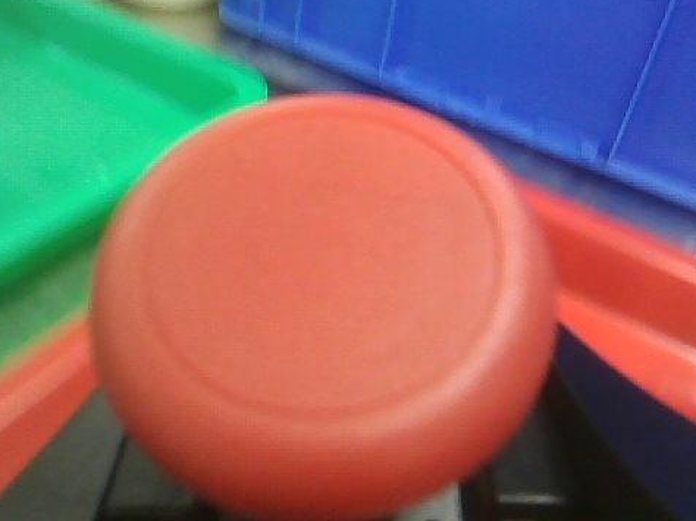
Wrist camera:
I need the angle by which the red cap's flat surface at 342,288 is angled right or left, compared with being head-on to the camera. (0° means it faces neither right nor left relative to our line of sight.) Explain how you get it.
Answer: Normal (right, down, forward): x=0.01, y=-0.54, z=-0.84
Result: 0°
